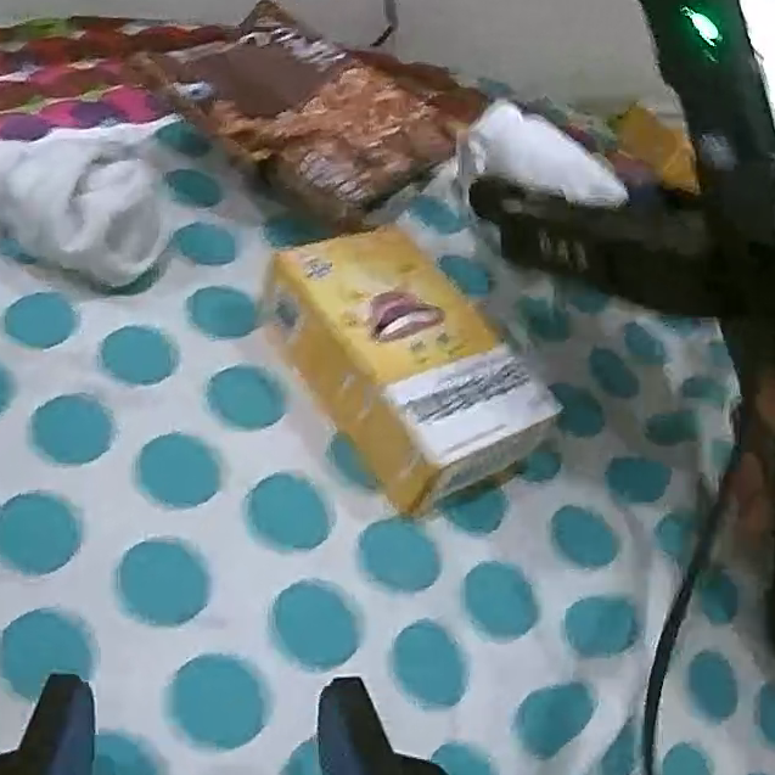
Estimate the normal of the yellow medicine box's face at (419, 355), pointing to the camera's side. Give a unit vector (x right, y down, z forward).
(0.31, -0.62, -0.72)
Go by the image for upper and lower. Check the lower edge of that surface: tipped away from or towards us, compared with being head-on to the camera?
towards
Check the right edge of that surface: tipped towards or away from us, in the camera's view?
away
